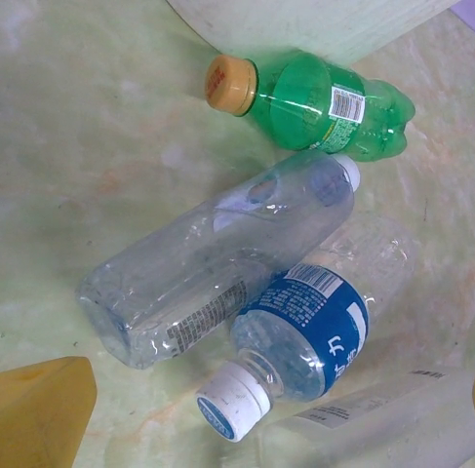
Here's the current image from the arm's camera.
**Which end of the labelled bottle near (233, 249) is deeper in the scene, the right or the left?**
the right end

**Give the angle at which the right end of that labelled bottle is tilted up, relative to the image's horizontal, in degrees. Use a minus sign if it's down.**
37

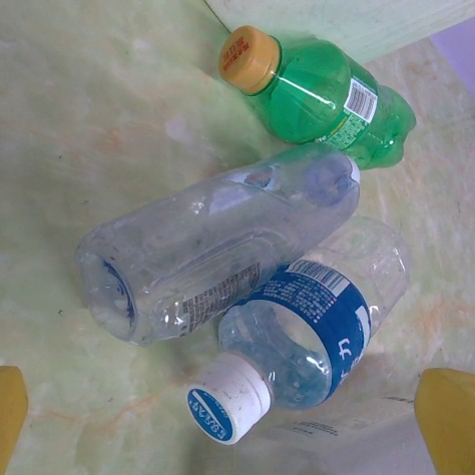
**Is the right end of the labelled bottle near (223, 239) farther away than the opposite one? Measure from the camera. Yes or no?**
yes

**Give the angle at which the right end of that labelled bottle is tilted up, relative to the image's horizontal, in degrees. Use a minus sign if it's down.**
30

